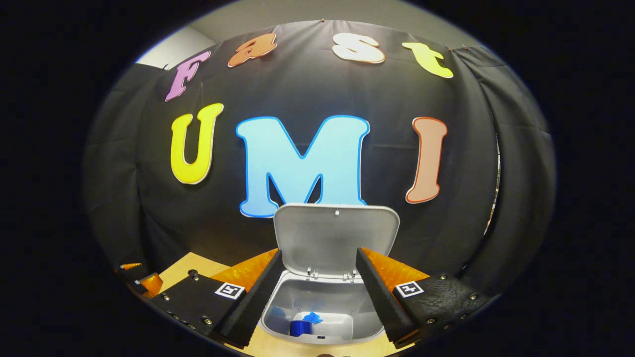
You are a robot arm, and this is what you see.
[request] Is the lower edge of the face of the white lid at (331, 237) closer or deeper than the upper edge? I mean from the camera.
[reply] deeper
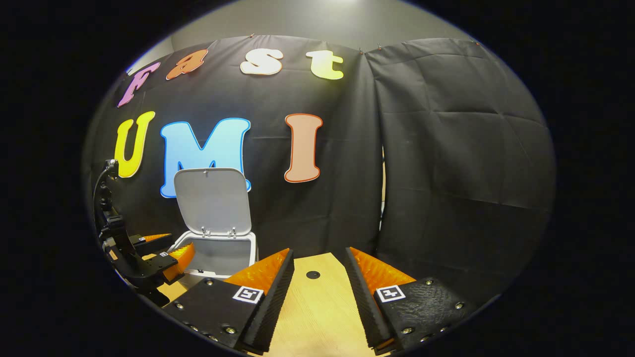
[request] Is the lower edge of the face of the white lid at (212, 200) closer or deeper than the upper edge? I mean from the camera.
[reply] deeper
